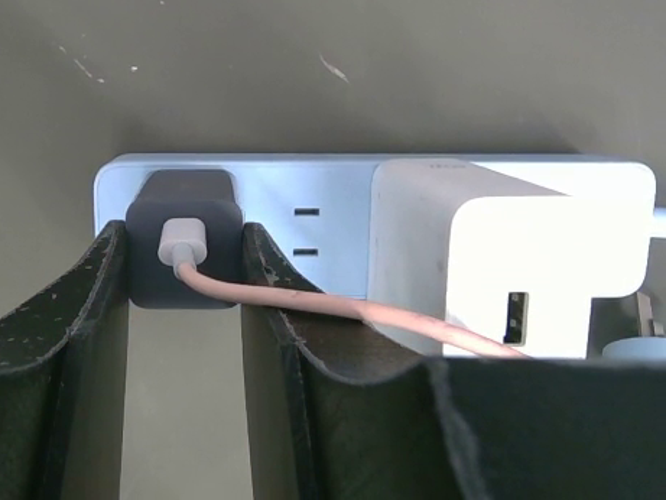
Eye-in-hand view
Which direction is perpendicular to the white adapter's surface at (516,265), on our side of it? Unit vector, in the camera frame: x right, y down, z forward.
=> [0.22, 0.33, -0.92]
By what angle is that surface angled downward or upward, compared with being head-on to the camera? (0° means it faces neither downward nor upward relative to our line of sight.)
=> down by 22 deg
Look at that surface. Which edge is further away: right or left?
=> right
